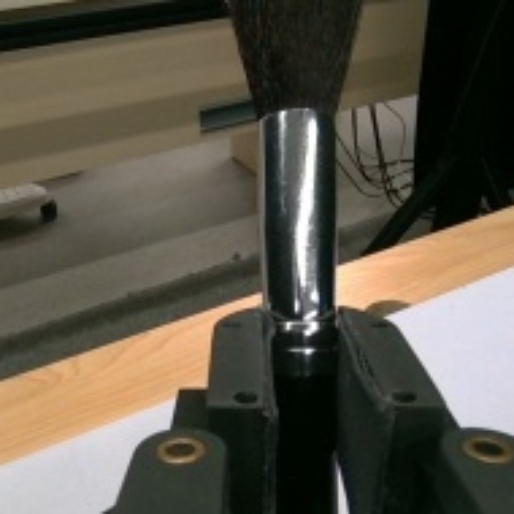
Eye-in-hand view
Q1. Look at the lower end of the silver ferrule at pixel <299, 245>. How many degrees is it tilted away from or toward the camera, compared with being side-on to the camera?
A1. 8° toward.

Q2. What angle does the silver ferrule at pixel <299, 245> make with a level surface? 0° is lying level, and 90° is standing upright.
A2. 55°.

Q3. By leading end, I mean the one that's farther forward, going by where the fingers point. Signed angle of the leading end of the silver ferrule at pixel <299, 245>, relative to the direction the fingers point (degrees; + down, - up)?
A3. -73

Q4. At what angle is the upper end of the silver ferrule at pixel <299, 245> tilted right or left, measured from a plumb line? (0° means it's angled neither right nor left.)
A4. 0°.

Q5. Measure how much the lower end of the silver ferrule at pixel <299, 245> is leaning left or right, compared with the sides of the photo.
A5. 1° right.

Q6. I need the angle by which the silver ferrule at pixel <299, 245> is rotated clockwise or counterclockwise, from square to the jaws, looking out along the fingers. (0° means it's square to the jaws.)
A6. 2° counterclockwise.

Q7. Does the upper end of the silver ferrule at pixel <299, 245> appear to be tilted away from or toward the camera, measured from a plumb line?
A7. Away.

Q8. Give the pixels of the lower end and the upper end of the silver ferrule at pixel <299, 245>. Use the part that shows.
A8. <302, 374> and <295, 109>

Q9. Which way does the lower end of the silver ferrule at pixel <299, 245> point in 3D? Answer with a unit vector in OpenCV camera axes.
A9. (0.03, 0.99, -0.11)

